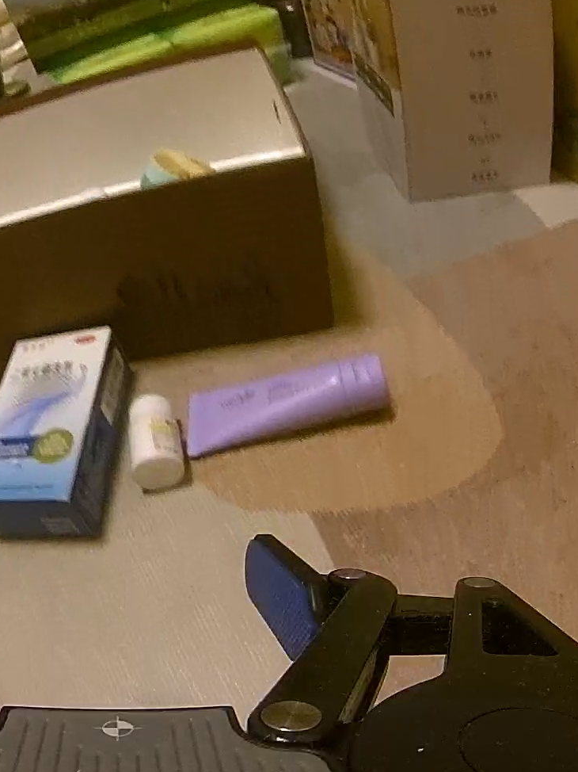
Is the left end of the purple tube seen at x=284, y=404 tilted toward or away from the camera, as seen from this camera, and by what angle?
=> away from the camera by 10 degrees
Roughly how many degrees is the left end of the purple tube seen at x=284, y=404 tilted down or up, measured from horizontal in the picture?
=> down by 15 degrees
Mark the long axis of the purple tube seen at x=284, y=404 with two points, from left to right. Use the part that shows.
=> x=182, y=431 and x=385, y=376
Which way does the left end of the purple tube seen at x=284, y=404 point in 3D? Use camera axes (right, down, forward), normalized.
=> [-0.95, 0.26, 0.15]
